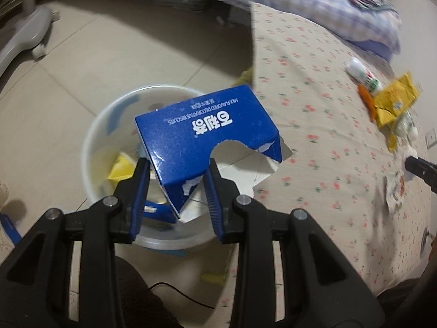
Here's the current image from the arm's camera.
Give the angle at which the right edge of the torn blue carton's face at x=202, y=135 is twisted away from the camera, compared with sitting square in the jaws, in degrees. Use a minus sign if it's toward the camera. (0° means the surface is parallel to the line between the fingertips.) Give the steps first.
Normal (right, down, forward): [0.27, -0.26, -0.93]
Line between the fingertips: [0.97, -0.02, 0.23]
Result: 3
